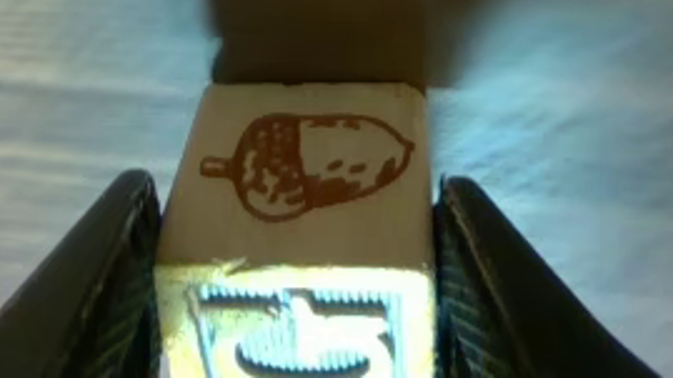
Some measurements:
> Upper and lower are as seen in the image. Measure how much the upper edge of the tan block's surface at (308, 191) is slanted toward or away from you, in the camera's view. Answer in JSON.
{"direction": "away", "degrees": 47}
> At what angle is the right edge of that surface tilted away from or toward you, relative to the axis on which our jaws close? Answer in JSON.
{"direction": "toward", "degrees": 3}
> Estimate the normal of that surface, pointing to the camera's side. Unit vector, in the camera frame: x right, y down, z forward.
[-0.03, -0.73, -0.68]
